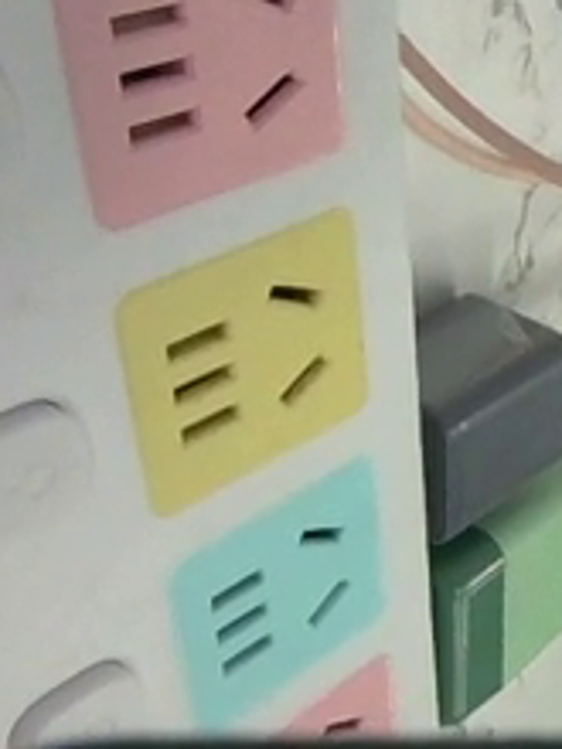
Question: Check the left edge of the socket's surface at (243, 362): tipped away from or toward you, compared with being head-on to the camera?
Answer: toward

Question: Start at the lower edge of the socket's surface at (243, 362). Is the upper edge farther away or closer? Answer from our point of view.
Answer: closer

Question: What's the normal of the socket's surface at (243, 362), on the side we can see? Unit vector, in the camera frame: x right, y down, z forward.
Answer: x=0.63, y=0.39, z=-0.68

